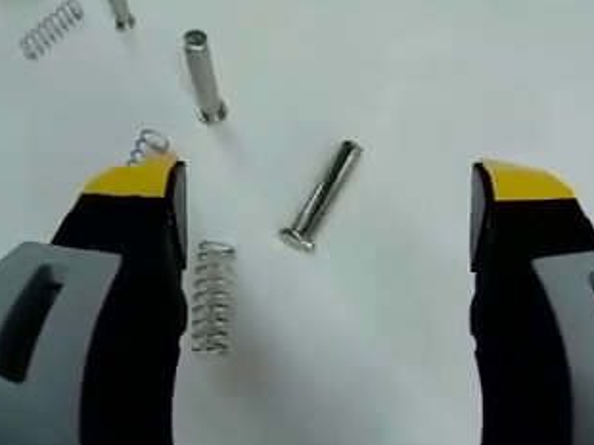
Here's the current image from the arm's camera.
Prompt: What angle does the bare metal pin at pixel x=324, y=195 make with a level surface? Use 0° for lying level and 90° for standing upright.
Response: 7°.

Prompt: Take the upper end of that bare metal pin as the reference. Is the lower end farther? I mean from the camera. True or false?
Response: False.

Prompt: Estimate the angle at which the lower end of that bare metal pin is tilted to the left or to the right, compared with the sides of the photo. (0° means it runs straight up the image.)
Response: 31° left.

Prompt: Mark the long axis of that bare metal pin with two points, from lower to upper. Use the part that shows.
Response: x=292, y=246 and x=354, y=143

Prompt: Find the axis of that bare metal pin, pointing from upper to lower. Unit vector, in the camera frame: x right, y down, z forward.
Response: (-0.51, 0.85, -0.16)

